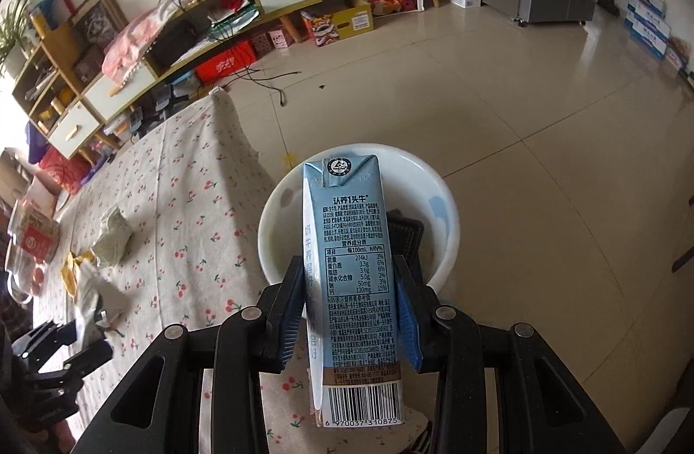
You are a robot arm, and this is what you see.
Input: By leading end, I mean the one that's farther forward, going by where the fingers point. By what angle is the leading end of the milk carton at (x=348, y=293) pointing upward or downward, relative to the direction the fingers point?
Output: up by 48 degrees
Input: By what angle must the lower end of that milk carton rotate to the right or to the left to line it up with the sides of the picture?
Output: turn it left by 4 degrees
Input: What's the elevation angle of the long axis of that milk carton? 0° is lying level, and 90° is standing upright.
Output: 4 degrees
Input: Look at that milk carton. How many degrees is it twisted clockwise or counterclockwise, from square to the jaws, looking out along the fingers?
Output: CCW by 5 degrees
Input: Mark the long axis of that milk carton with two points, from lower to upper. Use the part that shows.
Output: (x=358, y=430) and (x=340, y=153)
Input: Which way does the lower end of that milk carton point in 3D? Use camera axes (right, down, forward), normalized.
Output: x=0.06, y=0.94, z=-0.34
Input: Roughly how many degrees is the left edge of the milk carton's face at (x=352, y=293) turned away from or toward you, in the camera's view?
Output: 0 degrees
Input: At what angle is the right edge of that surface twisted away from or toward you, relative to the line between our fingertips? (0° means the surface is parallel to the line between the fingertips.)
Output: toward by 1 degree
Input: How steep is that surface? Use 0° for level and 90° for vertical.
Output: 10 degrees
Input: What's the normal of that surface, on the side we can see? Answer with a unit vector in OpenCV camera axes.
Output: x=-0.02, y=-0.35, z=-0.94
